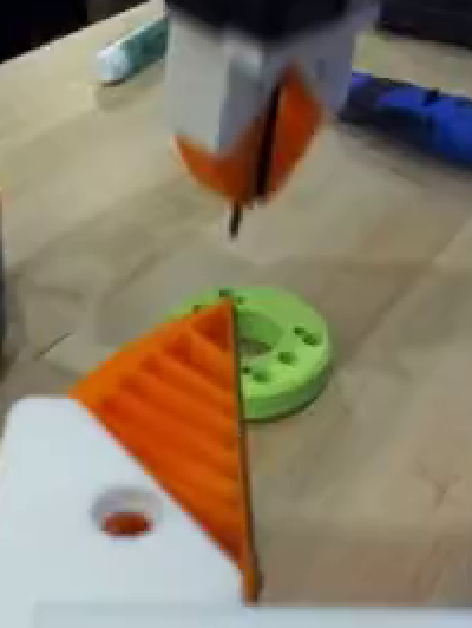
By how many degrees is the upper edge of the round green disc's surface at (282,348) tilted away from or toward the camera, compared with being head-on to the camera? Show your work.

Normal (right, down, forward): [0.02, -0.79, -0.61]
Result: away by 50 degrees

